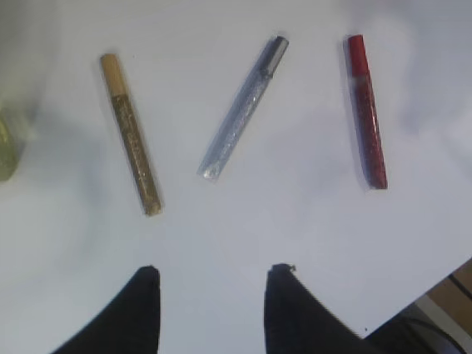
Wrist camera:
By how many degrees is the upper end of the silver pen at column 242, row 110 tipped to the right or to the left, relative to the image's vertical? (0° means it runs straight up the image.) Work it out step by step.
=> Ends: upper column 281, row 36; lower column 206, row 178
Result: 28 degrees to the right.
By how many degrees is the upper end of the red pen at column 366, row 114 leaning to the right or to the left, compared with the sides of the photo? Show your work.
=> Ends: upper column 355, row 35; lower column 378, row 189
Result: 8 degrees to the left.
